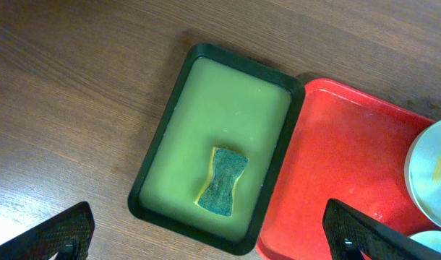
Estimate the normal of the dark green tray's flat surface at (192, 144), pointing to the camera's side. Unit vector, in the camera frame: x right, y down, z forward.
[0.11, -0.14, -0.98]
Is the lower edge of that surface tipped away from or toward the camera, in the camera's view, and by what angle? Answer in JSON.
{"direction": "toward", "degrees": 5}
